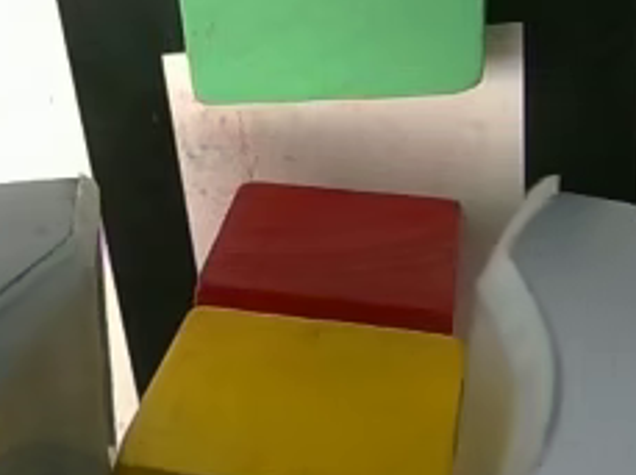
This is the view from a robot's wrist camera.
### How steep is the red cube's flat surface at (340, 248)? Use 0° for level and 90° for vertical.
88 degrees

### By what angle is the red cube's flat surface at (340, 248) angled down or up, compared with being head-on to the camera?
up by 60 degrees

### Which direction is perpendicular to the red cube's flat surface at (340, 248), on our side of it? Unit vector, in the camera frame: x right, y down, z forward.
x=0.05, y=-0.87, z=-0.49

